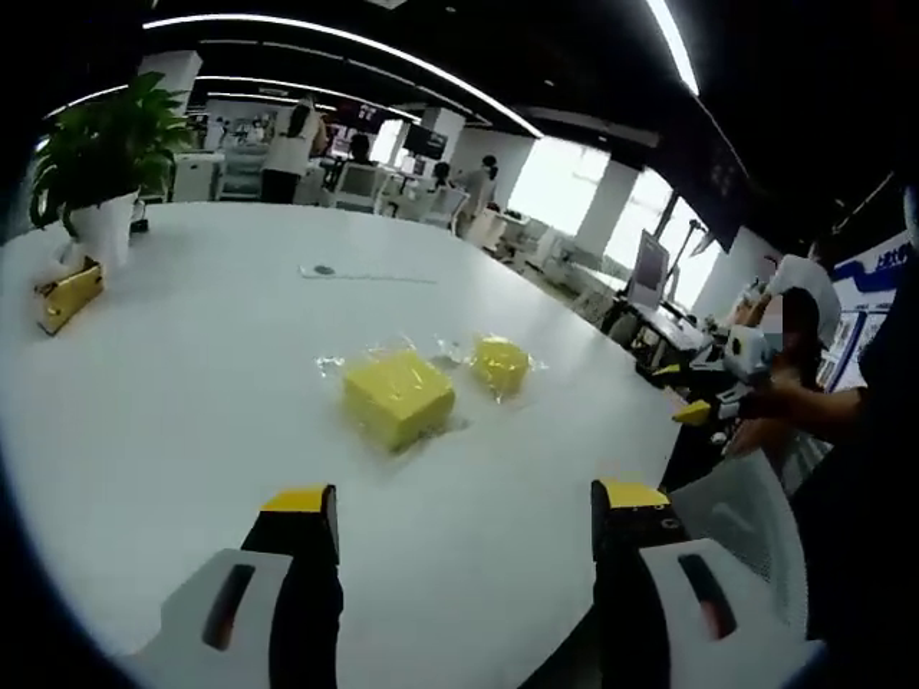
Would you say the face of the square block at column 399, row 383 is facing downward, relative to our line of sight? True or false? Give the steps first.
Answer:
Normal (right, down, forward): x=0.30, y=-0.83, z=-0.47
Result: false
